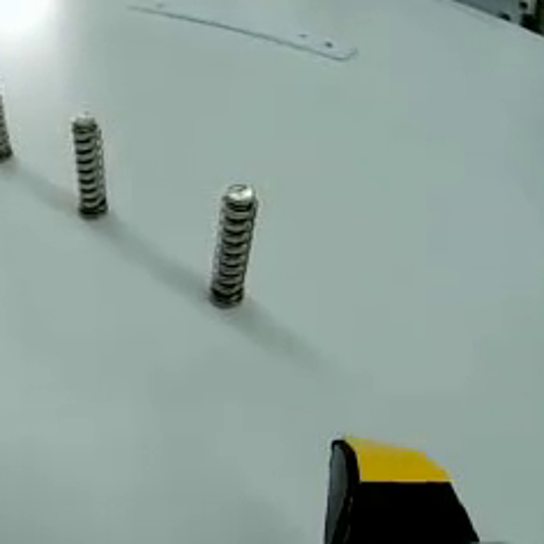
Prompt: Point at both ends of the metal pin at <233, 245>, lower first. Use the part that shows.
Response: <223, 306> and <241, 185>

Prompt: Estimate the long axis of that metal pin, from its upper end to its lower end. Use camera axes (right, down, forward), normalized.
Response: (-0.17, 0.73, 0.66)

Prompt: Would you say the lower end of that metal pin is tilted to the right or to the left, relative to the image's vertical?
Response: Left.

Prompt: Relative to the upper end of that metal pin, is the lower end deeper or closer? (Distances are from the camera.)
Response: Deeper.

